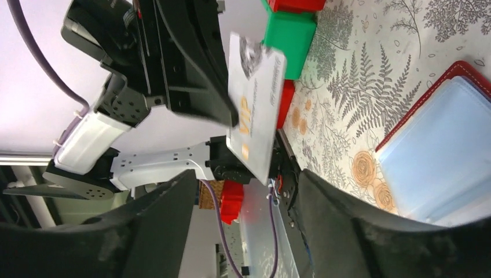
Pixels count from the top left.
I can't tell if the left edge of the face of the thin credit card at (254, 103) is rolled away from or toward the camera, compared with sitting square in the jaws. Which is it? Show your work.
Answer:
Normal (right, down, forward): (-0.82, 0.25, -0.52)
Line between the fingertips: (1.00, -0.01, -0.02)
Result: away
